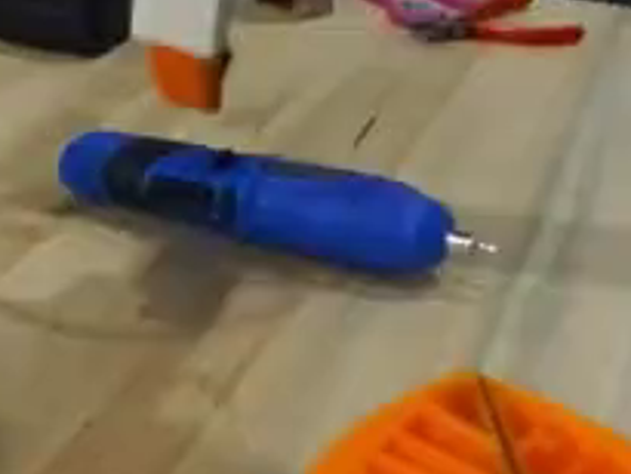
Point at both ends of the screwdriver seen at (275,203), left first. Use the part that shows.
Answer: (61,153) and (493,254)
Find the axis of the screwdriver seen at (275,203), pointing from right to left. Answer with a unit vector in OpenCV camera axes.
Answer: x=-0.93, y=-0.23, z=0.30
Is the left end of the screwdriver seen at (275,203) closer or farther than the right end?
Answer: Farther.
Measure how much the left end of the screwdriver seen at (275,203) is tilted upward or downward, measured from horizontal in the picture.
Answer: 13° upward.
